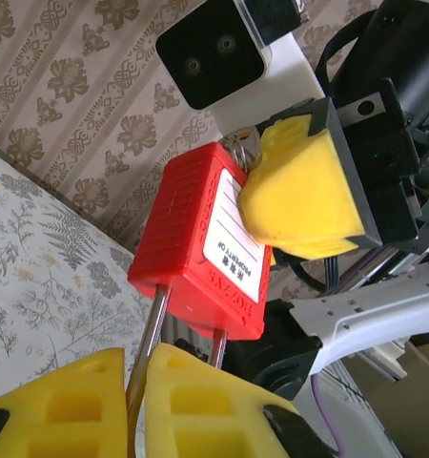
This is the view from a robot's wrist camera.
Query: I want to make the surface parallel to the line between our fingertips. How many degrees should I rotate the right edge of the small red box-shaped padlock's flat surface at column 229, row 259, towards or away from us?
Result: turn it 42° towards us
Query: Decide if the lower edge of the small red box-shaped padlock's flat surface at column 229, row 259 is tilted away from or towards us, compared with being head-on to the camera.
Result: towards
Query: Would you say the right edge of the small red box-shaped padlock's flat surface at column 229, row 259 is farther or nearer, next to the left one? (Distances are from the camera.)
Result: farther
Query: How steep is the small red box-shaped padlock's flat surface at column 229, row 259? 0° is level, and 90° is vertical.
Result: 37°
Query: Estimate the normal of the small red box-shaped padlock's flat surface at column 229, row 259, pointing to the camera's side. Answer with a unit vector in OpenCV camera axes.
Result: (0.81, -0.20, -0.55)
